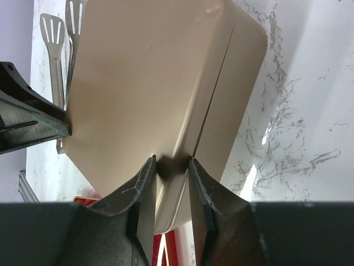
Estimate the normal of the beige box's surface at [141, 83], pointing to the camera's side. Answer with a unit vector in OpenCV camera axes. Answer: [-0.67, 0.00, -0.74]
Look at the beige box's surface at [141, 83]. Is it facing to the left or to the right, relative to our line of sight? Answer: left
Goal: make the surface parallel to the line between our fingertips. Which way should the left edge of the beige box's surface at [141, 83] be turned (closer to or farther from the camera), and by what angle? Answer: turn it closer to the camera by 43 degrees
